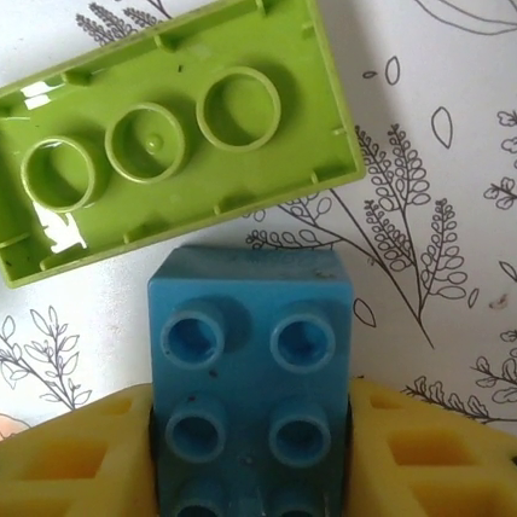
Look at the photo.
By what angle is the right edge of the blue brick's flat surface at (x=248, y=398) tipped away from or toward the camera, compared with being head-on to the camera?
Toward by 3 degrees
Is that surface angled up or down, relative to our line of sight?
Down
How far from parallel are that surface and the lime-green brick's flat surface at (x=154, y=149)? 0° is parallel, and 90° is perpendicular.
3 degrees
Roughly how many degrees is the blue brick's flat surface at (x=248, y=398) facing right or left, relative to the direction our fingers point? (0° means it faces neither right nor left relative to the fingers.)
Left by 4 degrees
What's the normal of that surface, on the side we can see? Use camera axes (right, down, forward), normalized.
x=-0.02, y=0.25, z=-0.97
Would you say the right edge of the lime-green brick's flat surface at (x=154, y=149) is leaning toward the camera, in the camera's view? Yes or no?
Yes
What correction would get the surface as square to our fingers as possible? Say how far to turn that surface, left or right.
Turn it right by 7 degrees
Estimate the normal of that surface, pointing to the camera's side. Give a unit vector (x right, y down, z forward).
x=-0.08, y=0.23, z=-0.97
